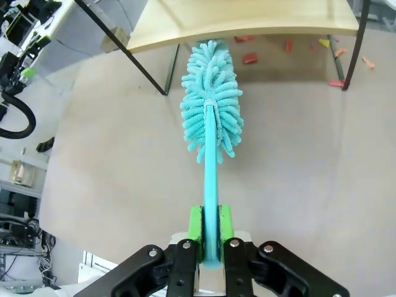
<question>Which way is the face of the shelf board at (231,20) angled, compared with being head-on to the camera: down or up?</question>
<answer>Up.</answer>
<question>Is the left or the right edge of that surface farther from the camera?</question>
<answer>The left edge.</answer>
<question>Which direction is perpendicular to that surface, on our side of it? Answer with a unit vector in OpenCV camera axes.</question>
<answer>x=-0.33, y=-0.34, z=-0.88</answer>
